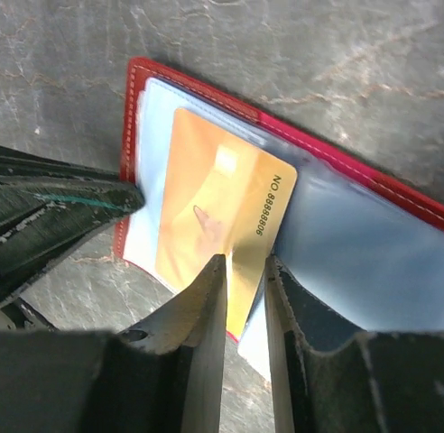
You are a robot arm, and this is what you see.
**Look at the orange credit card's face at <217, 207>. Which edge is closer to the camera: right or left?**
the right edge

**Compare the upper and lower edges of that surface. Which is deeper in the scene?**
the lower edge

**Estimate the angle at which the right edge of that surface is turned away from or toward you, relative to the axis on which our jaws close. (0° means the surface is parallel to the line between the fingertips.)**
31° toward me

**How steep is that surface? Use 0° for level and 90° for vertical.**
2°

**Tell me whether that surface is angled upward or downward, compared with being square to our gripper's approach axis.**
upward

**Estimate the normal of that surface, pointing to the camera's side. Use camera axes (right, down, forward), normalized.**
x=-0.57, y=0.33, z=-0.75

